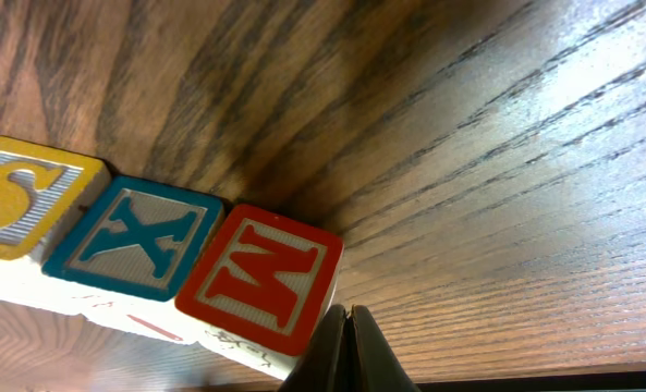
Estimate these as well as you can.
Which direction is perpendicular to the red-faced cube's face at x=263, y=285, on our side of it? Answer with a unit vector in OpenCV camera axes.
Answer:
[0.11, -0.57, -0.82]
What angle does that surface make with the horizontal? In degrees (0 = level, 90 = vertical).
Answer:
86°.
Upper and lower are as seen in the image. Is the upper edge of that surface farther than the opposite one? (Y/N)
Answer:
Y
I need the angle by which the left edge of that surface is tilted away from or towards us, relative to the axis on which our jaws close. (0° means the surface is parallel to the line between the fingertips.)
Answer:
9° towards us.
